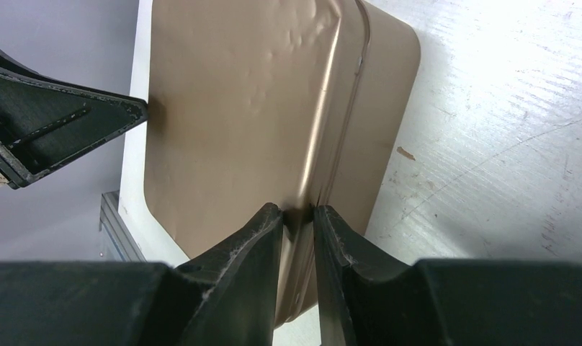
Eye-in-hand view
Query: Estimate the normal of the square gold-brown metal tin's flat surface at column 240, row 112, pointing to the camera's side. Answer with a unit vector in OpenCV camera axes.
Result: [-0.70, 0.09, -0.70]
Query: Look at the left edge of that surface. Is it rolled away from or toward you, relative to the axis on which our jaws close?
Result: Away
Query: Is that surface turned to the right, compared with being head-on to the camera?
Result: Nope
